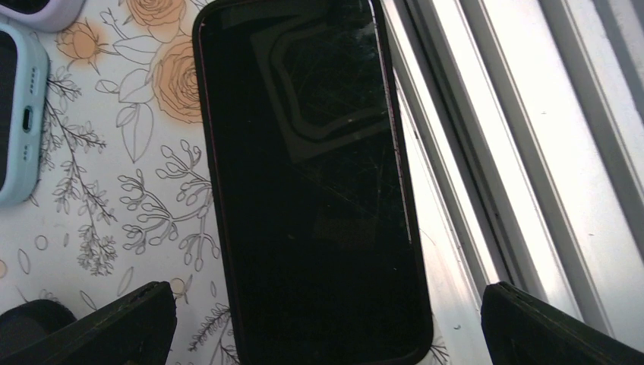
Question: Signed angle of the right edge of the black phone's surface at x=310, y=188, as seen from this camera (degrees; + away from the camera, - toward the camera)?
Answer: -6

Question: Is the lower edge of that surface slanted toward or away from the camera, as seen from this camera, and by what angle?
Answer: 0 degrees

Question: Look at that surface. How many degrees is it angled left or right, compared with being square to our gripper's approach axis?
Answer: left by 3 degrees

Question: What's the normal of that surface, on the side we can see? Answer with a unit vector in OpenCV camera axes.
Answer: x=-0.08, y=-0.01, z=-1.00

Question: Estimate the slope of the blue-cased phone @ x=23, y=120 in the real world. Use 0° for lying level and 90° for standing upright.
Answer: 0 degrees

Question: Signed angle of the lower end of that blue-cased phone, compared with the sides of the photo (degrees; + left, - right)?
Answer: 6

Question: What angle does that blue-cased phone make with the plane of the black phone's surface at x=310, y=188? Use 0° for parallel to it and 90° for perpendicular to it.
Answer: 0 degrees

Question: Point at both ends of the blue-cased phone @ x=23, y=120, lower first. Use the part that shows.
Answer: x=13, y=205 and x=32, y=32

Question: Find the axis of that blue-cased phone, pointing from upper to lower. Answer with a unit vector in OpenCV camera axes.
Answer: x=-0.10, y=1.00, z=-0.01

